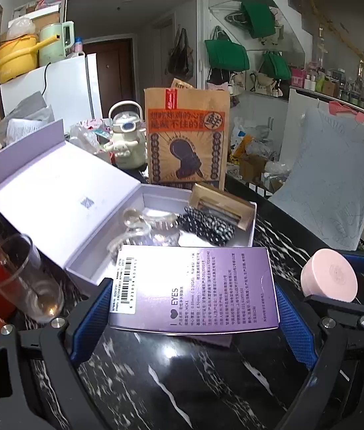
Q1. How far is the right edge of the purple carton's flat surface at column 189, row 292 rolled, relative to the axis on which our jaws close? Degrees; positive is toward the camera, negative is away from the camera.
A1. 0

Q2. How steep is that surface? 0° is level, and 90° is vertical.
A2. 13°

